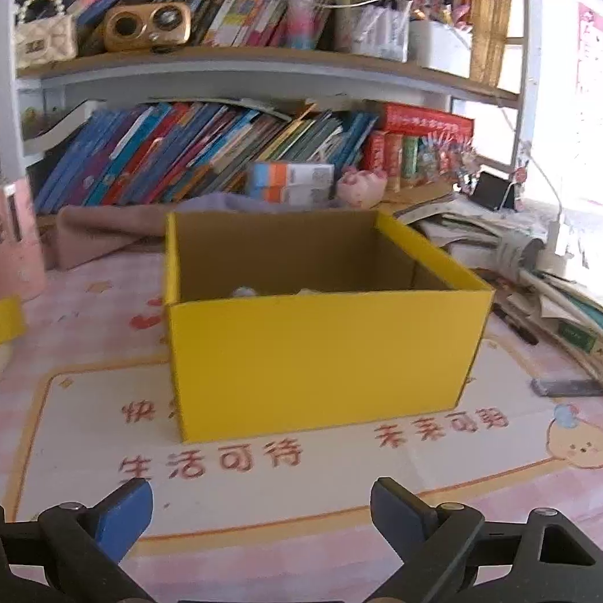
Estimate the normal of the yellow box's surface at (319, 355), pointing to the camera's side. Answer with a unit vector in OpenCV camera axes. (0.27, 0.47, -0.84)
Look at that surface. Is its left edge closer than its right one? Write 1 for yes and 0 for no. 1
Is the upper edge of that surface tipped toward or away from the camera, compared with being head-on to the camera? Toward
